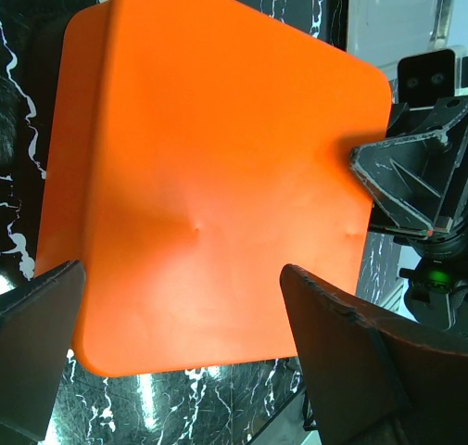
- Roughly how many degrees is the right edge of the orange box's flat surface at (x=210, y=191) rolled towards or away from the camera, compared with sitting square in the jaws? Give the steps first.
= Normal (right, down, forward): x=0.56, y=0.15, z=-0.81
Line between the fingertips: x=0.99, y=0.01, z=0.13
Result: 27° away
